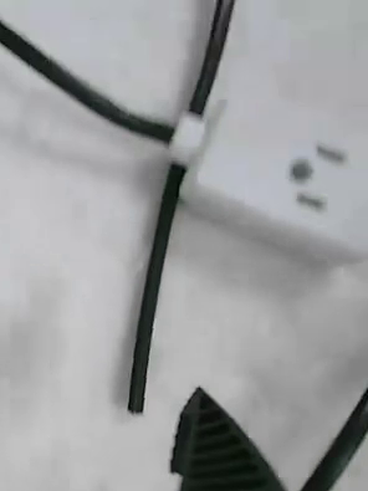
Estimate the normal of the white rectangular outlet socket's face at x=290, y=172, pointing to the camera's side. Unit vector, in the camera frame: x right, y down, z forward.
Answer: x=0.27, y=-0.04, z=-0.96
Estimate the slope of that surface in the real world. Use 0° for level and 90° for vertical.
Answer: 2 deg.
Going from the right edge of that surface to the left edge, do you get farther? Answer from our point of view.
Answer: No.
